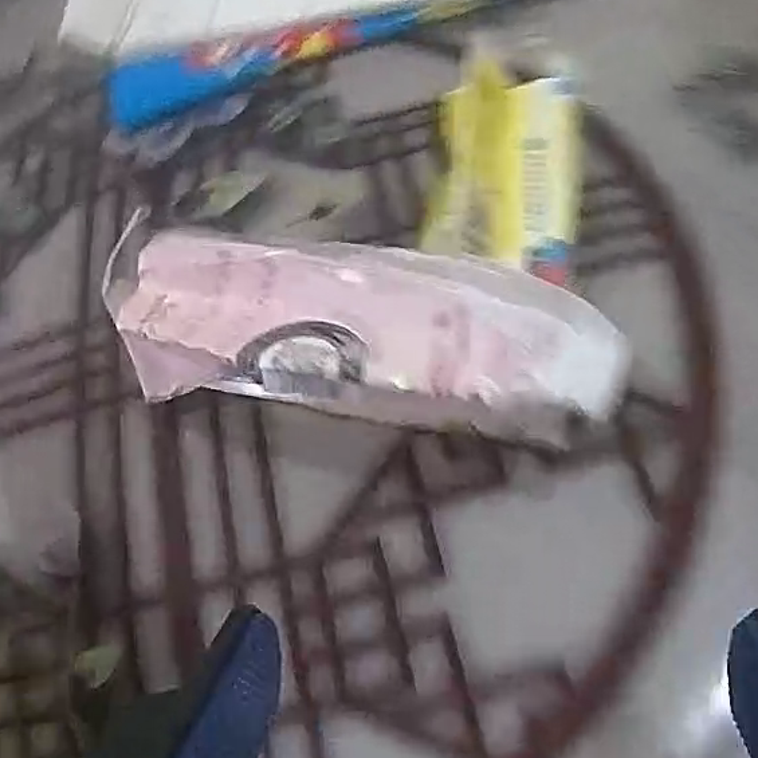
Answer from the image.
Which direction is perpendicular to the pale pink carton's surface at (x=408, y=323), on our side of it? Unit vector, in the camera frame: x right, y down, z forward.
x=-0.26, y=-0.41, z=-0.88
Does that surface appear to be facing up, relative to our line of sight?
yes
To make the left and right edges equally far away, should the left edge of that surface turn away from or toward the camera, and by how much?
turn it 15 degrees toward the camera
